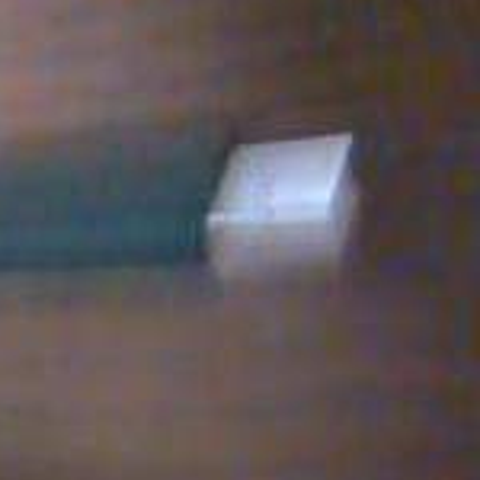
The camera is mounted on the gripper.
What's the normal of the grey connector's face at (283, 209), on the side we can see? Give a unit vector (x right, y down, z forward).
x=0.16, y=-0.32, z=-0.93

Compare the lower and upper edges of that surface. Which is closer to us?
lower

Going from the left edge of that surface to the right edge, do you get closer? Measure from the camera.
nope

